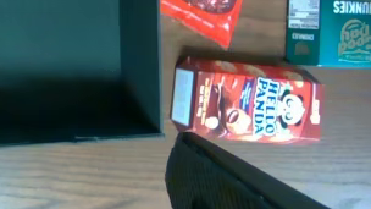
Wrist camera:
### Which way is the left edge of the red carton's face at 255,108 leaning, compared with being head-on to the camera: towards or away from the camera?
towards

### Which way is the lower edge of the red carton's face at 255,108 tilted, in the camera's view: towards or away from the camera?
away

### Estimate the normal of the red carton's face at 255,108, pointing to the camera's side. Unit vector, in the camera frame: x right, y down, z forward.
x=0.54, y=0.20, z=-0.82

